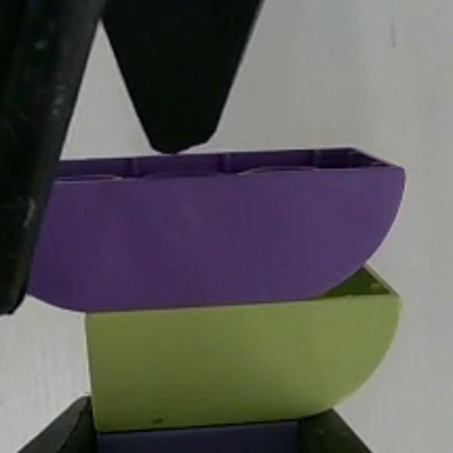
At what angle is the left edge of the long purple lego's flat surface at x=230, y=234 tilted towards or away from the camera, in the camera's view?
Towards the camera by 7 degrees.
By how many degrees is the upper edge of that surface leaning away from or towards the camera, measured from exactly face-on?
Towards the camera by 12 degrees.
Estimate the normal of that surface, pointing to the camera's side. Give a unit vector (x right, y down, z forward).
x=0.11, y=0.20, z=-0.97
